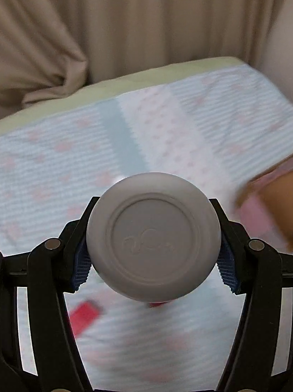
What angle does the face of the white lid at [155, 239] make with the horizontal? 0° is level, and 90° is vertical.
9°
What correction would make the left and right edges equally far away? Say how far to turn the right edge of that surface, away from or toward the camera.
0°
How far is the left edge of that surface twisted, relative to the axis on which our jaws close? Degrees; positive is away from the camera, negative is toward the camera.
1
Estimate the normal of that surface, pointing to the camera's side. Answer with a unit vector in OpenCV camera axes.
(-0.04, -0.27, -0.96)
